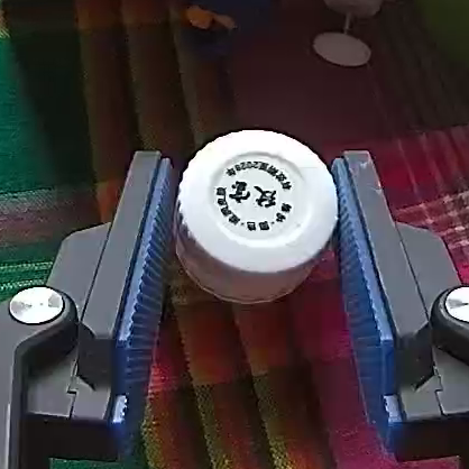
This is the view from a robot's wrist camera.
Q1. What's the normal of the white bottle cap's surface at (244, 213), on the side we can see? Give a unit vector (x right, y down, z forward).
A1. x=0.07, y=-0.36, z=-0.93

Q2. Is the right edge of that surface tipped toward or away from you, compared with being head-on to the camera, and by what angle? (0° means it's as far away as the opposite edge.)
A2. 5° away

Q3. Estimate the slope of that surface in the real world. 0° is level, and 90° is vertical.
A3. 2°

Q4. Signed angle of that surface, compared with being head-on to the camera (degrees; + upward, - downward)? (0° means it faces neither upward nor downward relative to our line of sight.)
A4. 23

